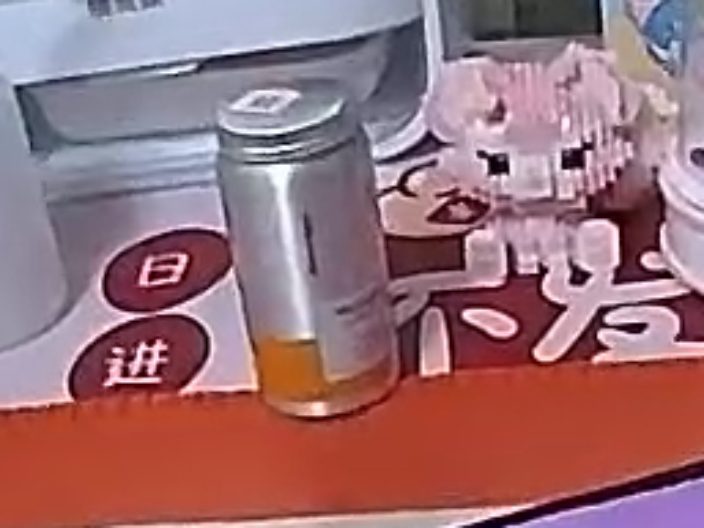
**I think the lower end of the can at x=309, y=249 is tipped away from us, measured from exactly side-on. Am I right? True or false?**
true

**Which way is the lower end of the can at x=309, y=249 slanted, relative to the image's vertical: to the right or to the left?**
right

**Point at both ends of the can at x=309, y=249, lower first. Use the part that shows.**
x=341, y=416 and x=277, y=82

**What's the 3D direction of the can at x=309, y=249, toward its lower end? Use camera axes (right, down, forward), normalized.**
[0.17, 0.90, 0.41]

